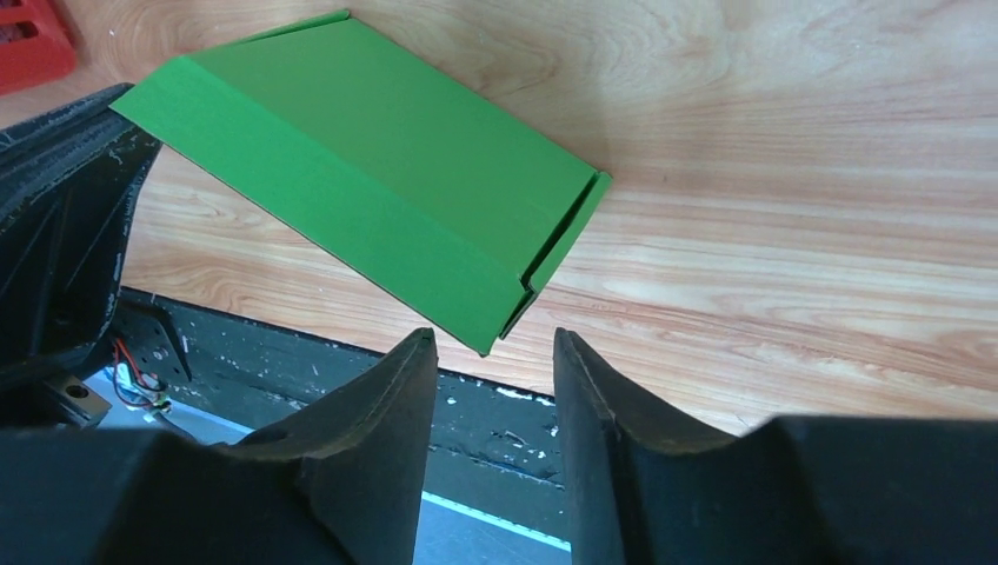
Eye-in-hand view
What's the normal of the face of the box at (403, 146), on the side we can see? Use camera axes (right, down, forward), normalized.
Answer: [0.39, -0.62, -0.68]
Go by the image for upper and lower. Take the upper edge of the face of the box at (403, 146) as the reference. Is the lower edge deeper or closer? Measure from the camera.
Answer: Closer
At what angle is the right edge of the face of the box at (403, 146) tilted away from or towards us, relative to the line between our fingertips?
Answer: 23° away
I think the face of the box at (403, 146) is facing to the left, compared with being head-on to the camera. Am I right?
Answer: No
